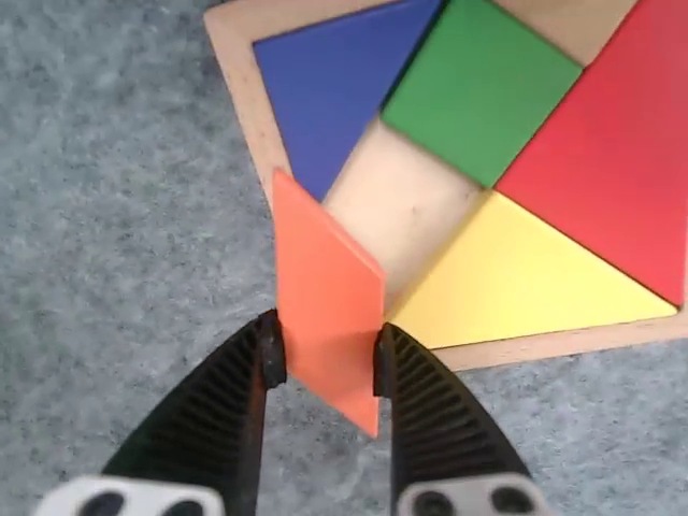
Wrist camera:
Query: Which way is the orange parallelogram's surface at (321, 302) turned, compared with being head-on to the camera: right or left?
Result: left
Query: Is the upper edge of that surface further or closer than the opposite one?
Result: closer
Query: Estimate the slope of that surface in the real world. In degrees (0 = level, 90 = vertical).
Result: 10 deg
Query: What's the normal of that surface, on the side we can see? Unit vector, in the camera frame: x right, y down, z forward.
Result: [-0.22, 0.46, -0.86]
